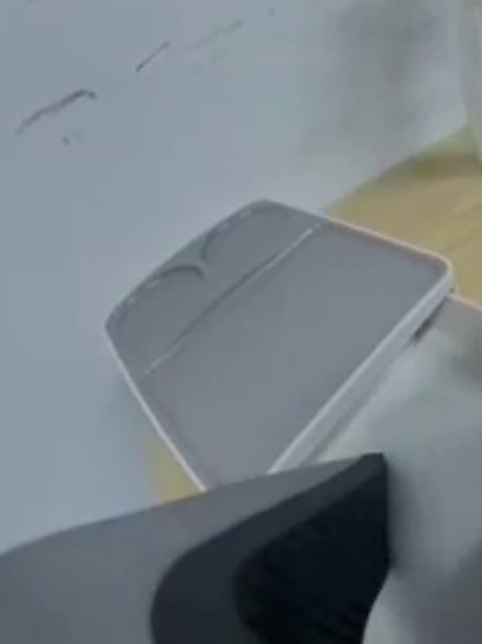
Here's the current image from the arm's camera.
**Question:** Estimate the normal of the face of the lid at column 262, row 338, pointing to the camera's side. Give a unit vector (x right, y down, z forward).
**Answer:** [-0.51, -0.62, -0.60]

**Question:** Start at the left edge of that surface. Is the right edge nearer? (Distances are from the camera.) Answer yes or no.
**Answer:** yes

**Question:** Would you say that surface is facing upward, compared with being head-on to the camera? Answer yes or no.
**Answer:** yes

